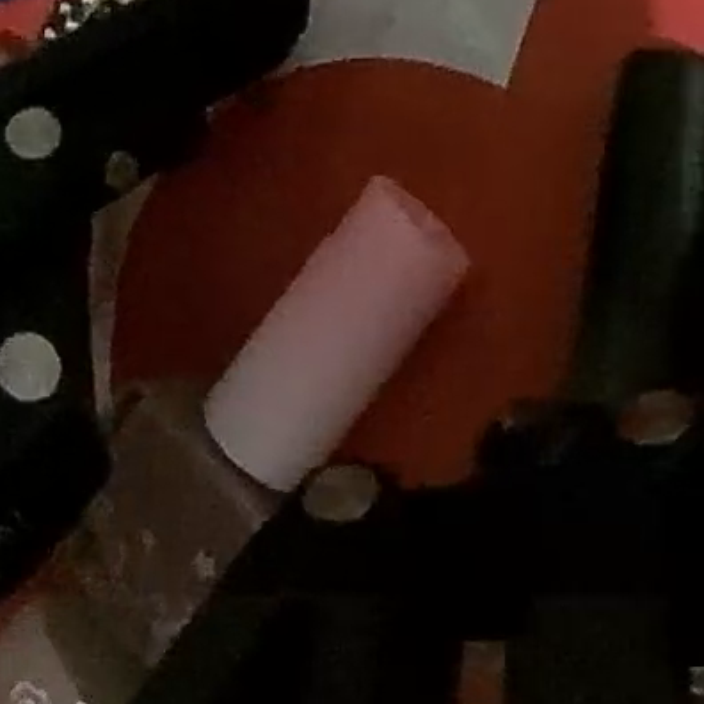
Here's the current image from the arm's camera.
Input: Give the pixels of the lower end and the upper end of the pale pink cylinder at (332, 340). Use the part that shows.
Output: (238, 468) and (433, 213)
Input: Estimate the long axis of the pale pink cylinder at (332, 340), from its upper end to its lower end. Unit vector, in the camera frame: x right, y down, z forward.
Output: (-0.61, 0.72, 0.33)
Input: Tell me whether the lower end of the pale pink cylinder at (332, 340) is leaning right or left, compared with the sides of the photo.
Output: left
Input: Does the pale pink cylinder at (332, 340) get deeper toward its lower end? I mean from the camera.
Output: yes
